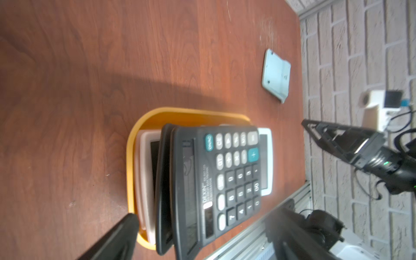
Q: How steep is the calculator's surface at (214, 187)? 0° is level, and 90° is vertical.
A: 1°
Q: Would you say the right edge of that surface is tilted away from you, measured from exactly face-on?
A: Yes
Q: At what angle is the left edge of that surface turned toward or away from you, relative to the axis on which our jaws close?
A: 38° toward
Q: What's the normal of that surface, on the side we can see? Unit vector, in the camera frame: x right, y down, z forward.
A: x=0.63, y=-0.05, z=-0.77
